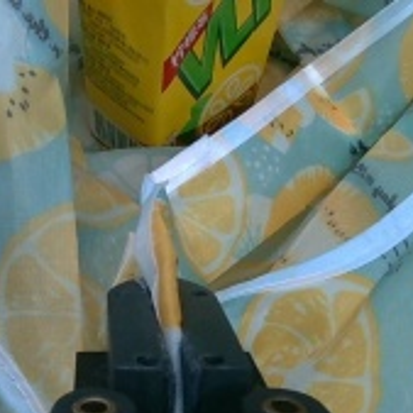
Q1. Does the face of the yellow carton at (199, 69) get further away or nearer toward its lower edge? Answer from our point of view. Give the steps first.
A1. Normal (right, down, forward): x=0.73, y=0.60, z=-0.32
Result: further away

